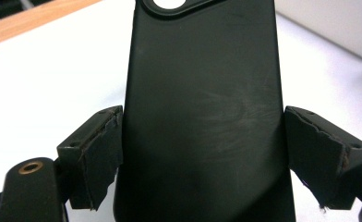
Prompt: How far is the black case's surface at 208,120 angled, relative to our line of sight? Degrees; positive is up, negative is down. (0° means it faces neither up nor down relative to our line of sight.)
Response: 11

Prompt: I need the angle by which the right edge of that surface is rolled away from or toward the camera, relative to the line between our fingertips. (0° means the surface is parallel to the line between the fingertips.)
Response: toward by 3°

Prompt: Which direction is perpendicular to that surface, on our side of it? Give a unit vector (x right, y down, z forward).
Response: x=-0.06, y=-0.23, z=-0.97

